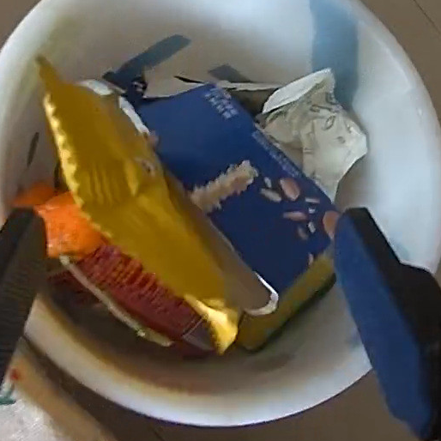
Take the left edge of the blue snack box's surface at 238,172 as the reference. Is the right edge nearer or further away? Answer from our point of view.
further away
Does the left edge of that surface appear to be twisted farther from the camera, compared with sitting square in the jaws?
no
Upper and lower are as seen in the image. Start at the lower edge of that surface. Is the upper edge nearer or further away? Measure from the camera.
further away
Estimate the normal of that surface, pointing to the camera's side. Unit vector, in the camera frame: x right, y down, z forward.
(0.36, -0.43, -0.82)
